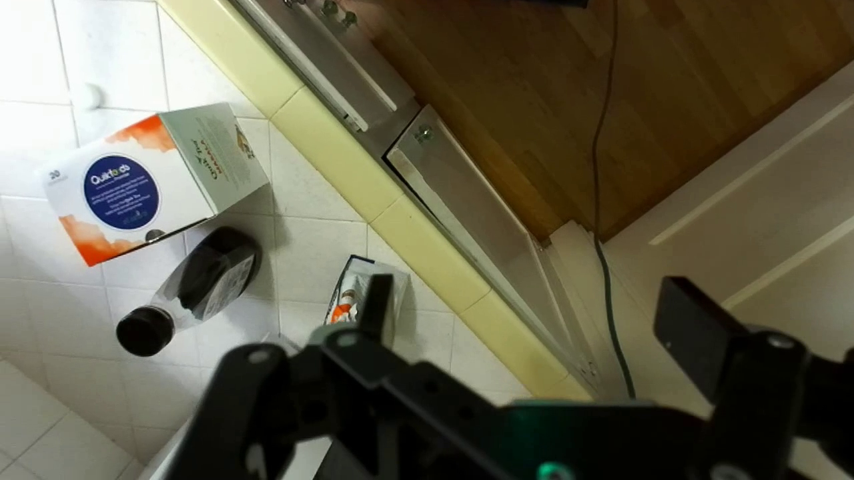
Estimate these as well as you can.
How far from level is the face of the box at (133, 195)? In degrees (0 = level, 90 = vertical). 4°
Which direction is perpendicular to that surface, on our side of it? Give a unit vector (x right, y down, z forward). [0.00, 0.33, -0.94]
